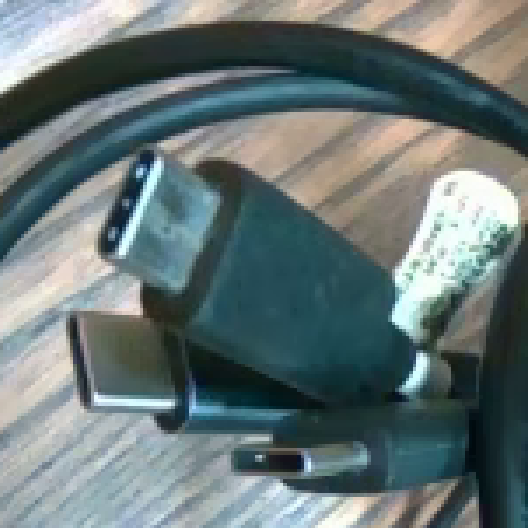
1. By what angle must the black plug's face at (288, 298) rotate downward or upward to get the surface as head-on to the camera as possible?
turn it upward by 2 degrees
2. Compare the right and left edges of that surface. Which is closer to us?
the left edge
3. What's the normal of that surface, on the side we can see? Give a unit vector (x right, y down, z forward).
x=0.52, y=0.00, z=-0.85
